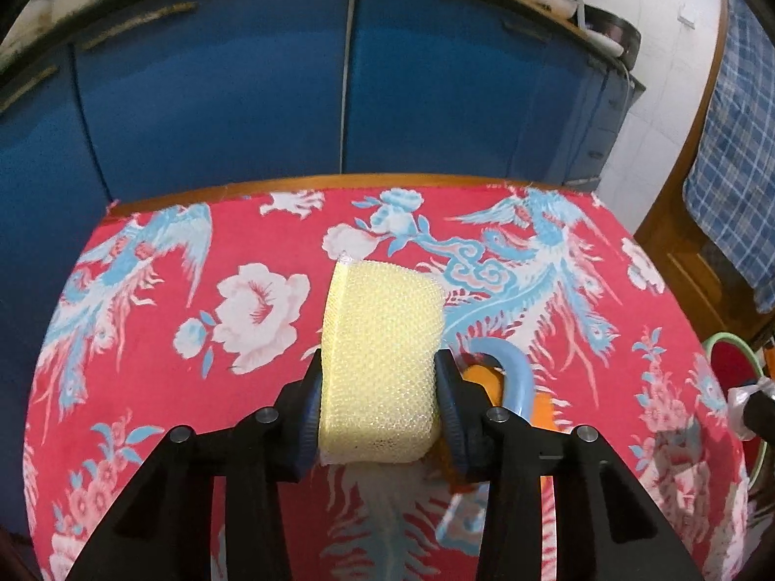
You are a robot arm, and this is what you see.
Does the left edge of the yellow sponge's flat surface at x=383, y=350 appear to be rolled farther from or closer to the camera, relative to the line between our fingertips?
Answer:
closer
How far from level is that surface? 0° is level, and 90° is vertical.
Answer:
9 degrees
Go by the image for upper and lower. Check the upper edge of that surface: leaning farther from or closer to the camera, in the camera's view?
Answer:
farther
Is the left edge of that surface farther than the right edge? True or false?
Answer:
false
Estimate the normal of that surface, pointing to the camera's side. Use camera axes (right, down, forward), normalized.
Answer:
x=0.23, y=-0.53, z=-0.82
